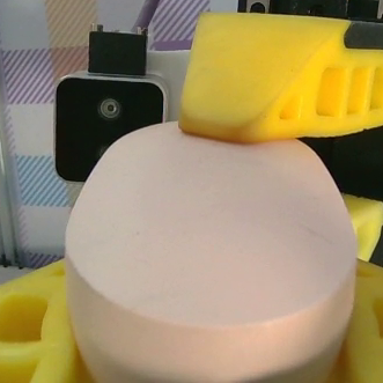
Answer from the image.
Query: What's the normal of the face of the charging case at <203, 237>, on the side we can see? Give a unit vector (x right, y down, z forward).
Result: (0.04, -0.81, -0.59)
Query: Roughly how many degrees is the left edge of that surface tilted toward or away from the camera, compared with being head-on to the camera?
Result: Toward by 5°.
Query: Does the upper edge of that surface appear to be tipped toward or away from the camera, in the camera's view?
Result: Away.
